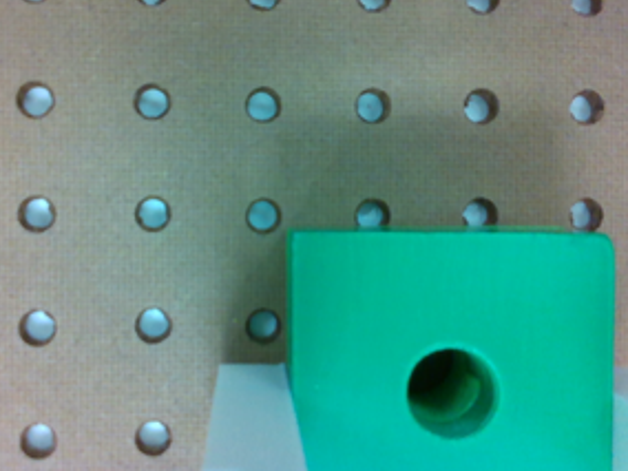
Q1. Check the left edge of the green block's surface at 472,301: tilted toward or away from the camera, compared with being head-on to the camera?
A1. toward

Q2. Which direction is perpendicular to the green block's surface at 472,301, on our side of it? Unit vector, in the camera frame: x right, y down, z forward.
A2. (0.10, 0.07, -0.99)

